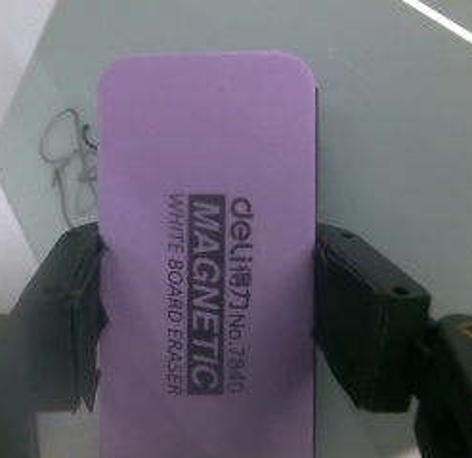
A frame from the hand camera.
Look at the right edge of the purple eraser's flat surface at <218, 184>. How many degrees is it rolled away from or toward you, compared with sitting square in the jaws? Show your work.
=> Normal (right, down, forward): (0.04, -0.09, -1.00)
Line between the fingertips: (0.99, 0.01, 0.17)
Result: 7° toward me
